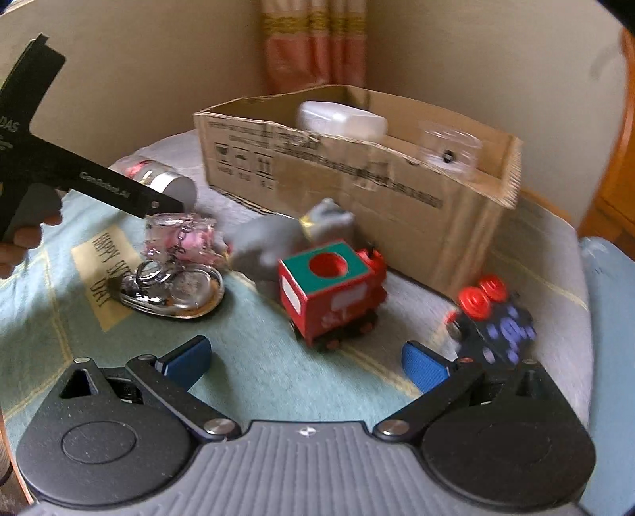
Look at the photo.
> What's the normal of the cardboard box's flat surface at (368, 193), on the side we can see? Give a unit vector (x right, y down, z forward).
x=-0.58, y=0.52, z=-0.63
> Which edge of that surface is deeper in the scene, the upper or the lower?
Lower
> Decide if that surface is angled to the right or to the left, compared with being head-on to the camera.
Left
